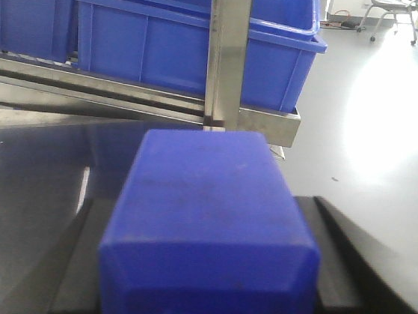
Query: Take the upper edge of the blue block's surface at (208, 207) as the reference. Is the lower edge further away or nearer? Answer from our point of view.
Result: nearer
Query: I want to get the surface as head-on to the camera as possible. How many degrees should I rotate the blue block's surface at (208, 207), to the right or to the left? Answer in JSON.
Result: {"turn": "left", "degrees": 3}
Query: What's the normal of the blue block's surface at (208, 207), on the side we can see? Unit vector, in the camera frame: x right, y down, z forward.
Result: (0.03, -0.90, -0.44)
